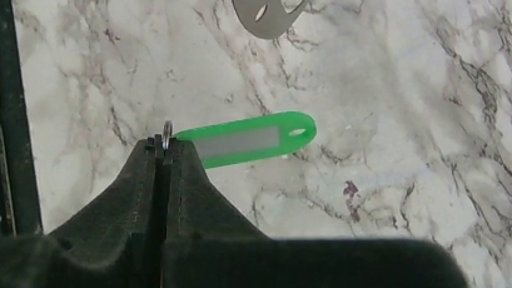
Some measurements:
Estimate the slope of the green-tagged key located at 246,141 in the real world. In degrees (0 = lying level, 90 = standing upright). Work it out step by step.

Ends: right 316,129; left 177,152
Axis, left to right (right, down, forward): x=0.98, y=-0.17, z=0.09
Up: x=-0.08, y=-0.14, z=-0.99
Result: 8 degrees

